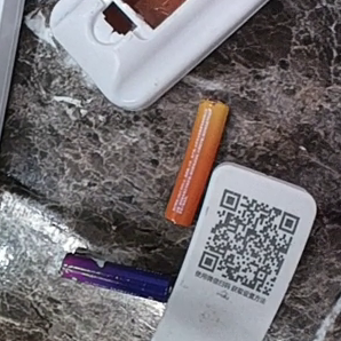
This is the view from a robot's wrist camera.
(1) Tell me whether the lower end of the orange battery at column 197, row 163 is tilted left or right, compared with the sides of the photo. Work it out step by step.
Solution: Ends: lower column 176, row 223; upper column 215, row 101
Result: Left
